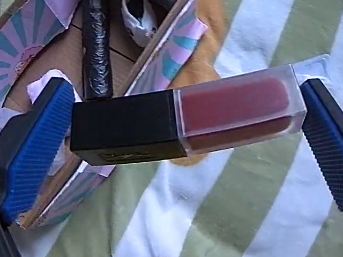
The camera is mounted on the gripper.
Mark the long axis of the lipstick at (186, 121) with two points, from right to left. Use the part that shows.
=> (301, 93) and (68, 138)
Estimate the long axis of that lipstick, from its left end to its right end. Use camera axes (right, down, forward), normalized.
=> x=0.97, y=-0.18, z=-0.13
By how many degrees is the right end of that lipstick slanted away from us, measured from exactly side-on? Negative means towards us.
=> -5
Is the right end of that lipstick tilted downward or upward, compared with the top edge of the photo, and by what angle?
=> Upward by 11 degrees
